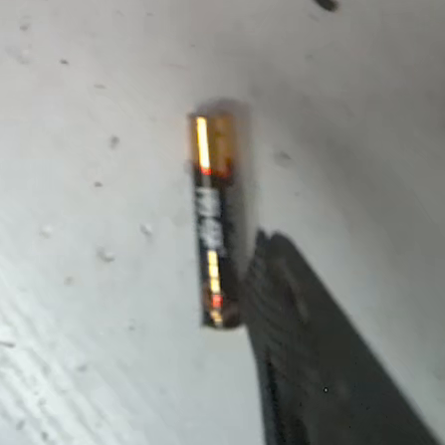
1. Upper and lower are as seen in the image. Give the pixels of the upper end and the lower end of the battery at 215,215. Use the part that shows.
211,112 and 218,329
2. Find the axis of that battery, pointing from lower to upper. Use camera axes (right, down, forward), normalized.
x=0.00, y=-0.97, z=-0.23
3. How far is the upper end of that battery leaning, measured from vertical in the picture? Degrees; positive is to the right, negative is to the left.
-2
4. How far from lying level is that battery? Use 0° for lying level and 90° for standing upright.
1 degree
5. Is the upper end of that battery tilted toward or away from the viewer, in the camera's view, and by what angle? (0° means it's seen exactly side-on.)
13 degrees toward the viewer
